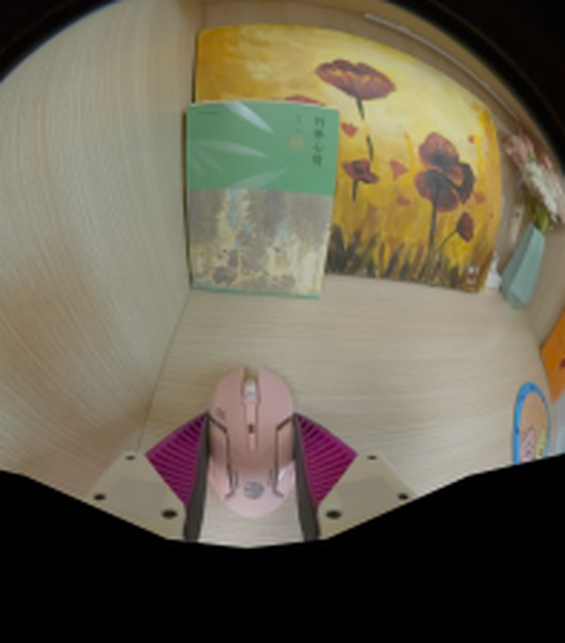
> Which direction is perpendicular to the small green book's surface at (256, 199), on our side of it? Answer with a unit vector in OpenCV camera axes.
[-0.01, 0.55, -0.84]
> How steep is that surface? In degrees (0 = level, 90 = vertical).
77°
